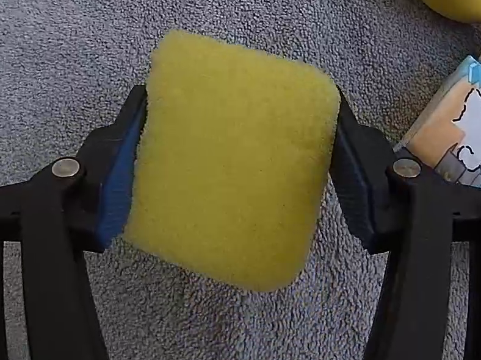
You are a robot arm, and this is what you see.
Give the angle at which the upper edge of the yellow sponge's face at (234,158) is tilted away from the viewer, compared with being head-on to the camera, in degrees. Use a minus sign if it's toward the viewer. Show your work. Normal (right, down, forward): [-0.02, -0.04, -1.00]
Result: 6
